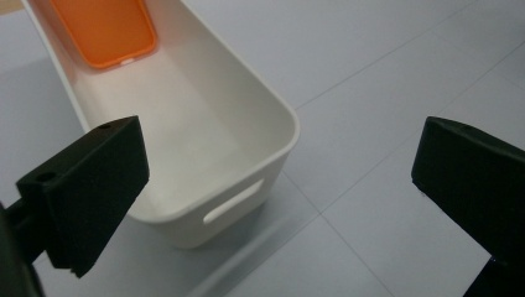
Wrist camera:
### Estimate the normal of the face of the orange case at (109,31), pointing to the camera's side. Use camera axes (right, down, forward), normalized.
x=0.53, y=0.41, z=-0.74

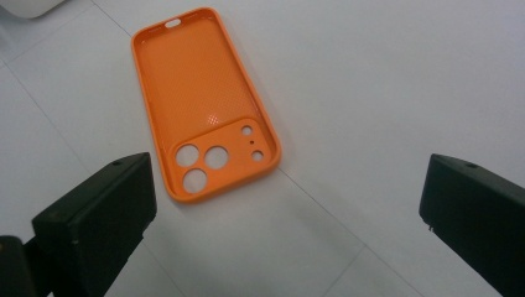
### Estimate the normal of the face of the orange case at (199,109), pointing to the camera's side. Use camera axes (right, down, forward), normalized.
x=-0.09, y=-0.36, z=-0.93

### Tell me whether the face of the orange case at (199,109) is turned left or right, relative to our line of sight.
Left.

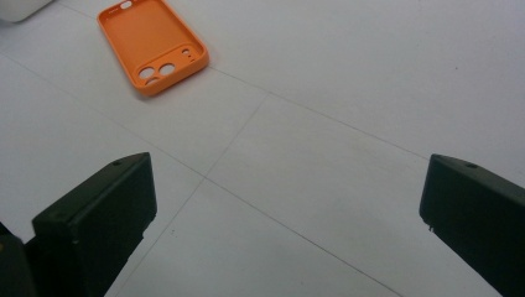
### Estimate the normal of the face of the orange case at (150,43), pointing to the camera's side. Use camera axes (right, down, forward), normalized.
x=-0.10, y=-0.48, z=-0.87

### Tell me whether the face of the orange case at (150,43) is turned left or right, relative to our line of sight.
Left.

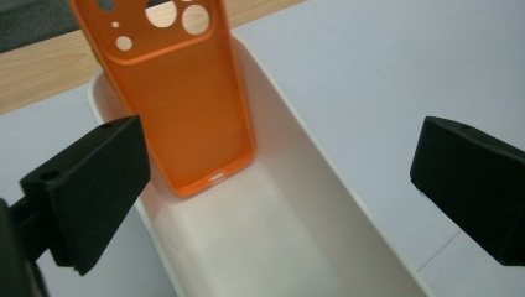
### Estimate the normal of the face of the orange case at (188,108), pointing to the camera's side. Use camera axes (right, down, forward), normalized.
x=0.48, y=0.51, z=-0.72

